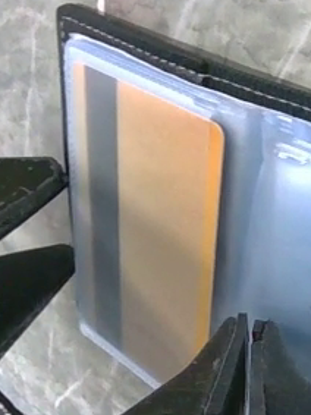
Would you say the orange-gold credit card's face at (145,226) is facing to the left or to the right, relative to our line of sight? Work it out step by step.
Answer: Normal (right, down, forward): x=-0.76, y=0.30, z=-0.58
Result: left
